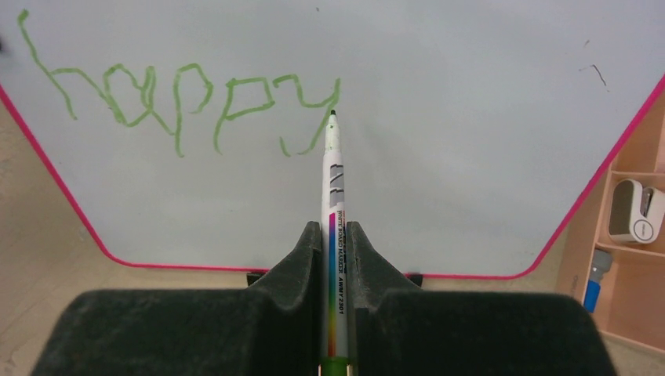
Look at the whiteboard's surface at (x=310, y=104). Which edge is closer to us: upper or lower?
Upper.
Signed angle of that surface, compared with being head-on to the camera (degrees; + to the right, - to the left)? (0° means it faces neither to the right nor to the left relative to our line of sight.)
-6
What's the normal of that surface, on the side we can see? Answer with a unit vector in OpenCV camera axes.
[-0.03, 0.64, -0.77]
